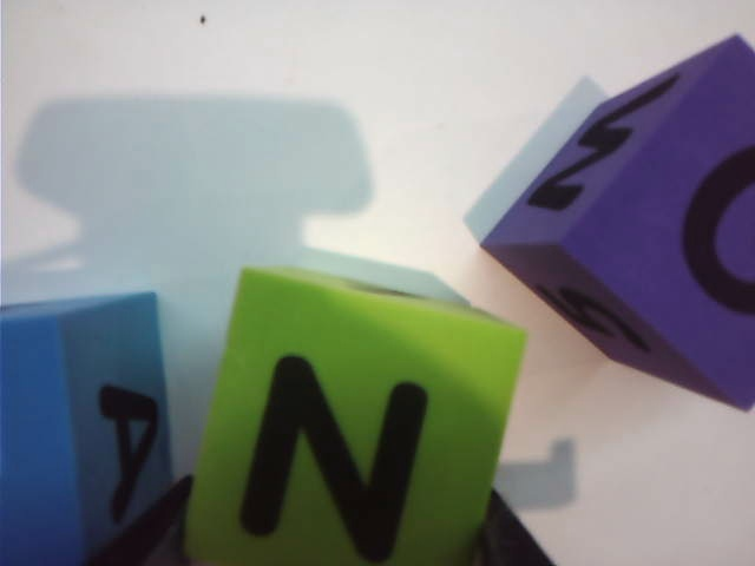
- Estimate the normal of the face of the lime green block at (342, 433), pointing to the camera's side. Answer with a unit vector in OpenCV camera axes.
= x=0.02, y=-0.03, z=-1.00
